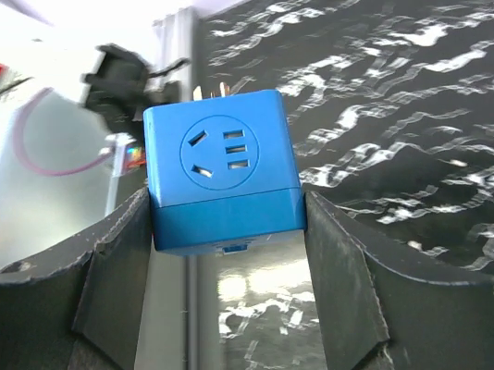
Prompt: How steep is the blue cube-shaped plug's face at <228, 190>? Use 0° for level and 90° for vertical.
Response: 29 degrees.

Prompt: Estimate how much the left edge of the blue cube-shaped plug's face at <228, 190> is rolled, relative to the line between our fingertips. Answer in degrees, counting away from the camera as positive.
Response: 1

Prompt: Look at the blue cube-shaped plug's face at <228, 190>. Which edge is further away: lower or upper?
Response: The upper edge.

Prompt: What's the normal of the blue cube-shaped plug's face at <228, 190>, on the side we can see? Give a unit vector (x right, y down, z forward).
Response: x=0.02, y=-0.22, z=-0.97

